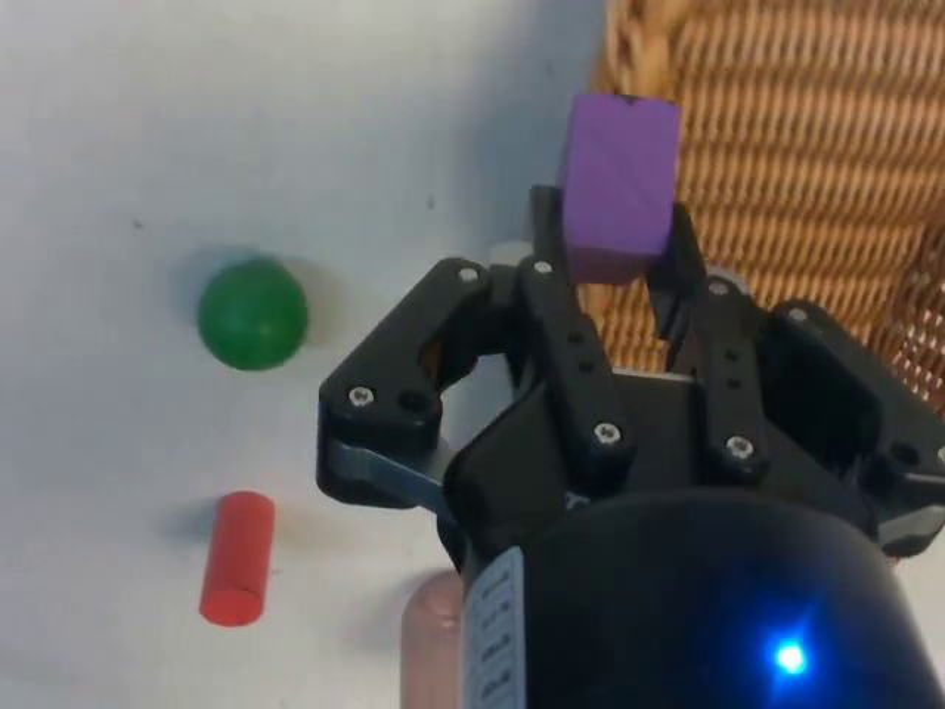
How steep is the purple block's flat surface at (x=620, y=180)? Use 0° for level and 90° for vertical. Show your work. Normal (right, down, forward): x=0.04, y=-0.23, z=-0.97
Up: x=0.07, y=0.63, z=-0.78
Result: 52°
